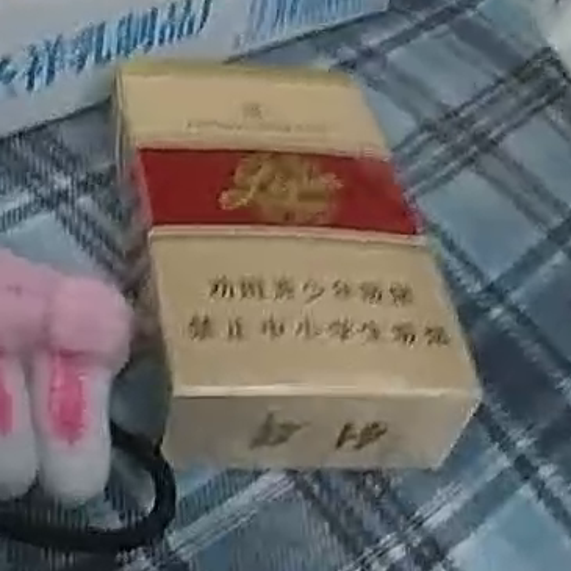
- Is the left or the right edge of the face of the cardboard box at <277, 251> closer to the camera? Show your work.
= Normal (right, down, forward): (0.23, -0.68, -0.70)
Result: left
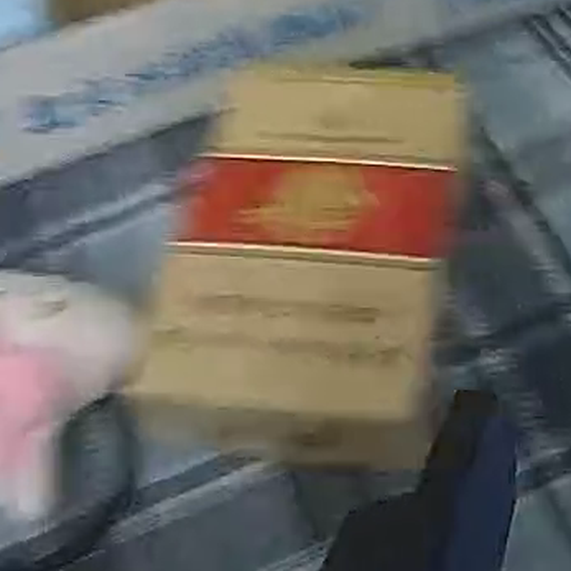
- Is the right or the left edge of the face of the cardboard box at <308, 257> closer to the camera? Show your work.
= Normal (right, down, forward): (-0.20, -0.58, -0.79)
Result: right
